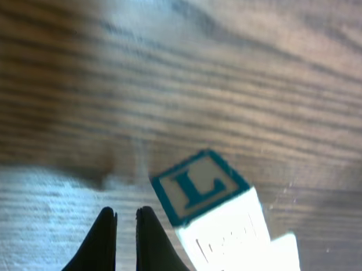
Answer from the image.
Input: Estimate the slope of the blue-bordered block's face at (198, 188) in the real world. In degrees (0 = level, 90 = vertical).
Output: 86°
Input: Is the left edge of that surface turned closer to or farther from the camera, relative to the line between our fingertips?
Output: farther from the camera
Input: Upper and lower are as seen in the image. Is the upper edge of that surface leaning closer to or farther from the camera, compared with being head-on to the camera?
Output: farther from the camera
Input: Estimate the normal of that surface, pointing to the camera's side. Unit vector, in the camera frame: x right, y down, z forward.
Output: x=-0.33, y=-0.82, z=-0.47
